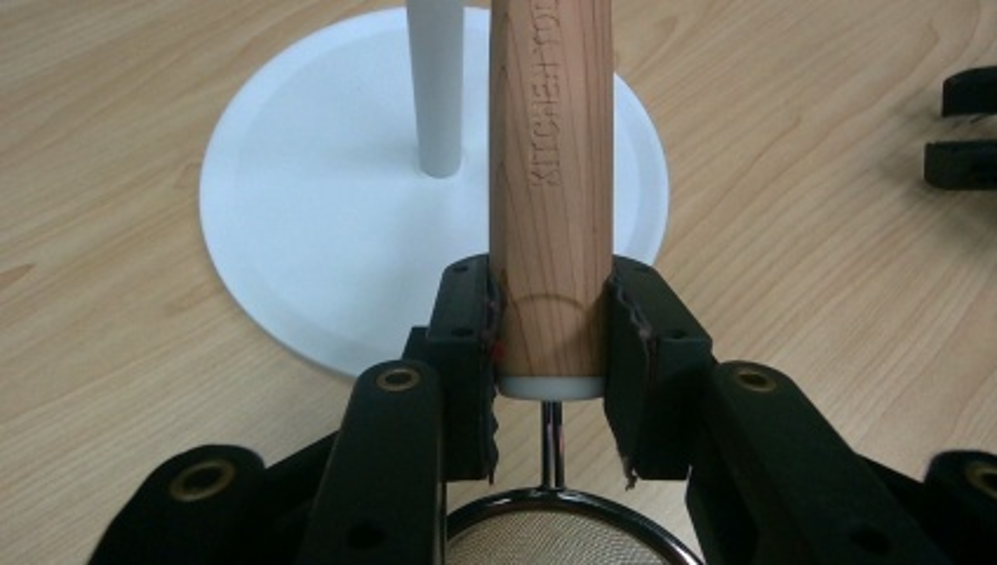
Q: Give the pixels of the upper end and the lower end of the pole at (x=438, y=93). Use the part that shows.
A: (x=436, y=0) and (x=440, y=177)
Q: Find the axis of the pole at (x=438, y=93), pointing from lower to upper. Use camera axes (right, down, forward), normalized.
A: [0.08, -0.46, -0.88]
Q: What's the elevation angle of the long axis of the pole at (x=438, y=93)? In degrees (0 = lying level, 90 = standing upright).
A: 87°
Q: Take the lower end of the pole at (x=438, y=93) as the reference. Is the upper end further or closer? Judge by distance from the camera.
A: closer
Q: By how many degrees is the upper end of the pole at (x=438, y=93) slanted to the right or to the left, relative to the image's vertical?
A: 1° left
